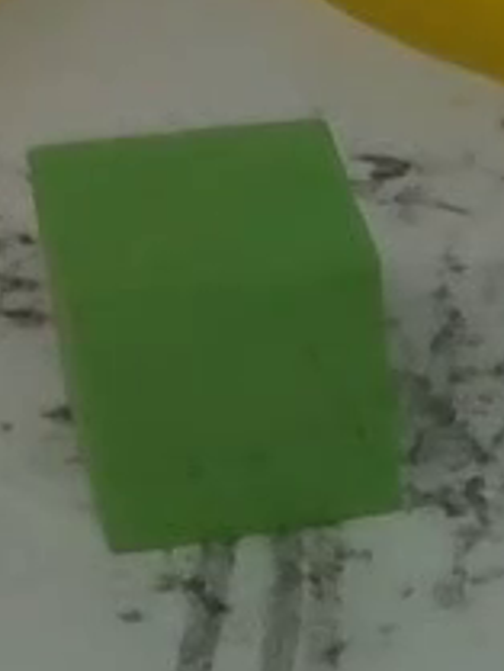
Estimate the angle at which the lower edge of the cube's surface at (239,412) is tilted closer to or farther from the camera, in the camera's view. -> farther from the camera by 34 degrees
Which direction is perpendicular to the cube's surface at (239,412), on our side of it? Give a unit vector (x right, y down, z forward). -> x=0.11, y=0.53, z=-0.84
